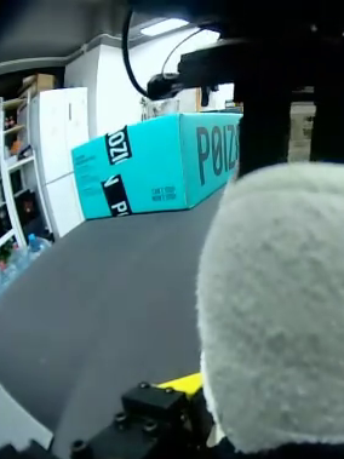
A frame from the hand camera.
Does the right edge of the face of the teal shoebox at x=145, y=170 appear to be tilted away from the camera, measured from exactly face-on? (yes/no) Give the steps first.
Normal (right, down, forward): x=-0.47, y=0.42, z=-0.78
Result: no
